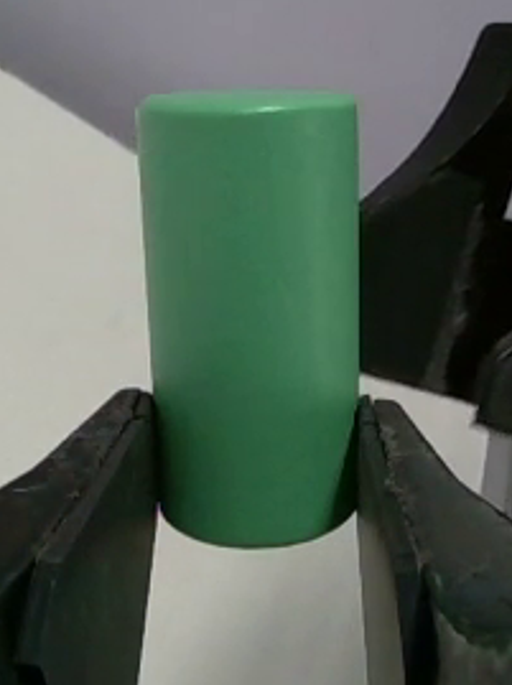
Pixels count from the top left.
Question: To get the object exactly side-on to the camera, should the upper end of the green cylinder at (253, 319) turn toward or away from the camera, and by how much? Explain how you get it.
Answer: Ends: upper (246, 92); lower (260, 546)
Axis, lower to upper (right, down, forward): (-0.03, -0.96, -0.29)
Result: turn it 17 deg away from the camera

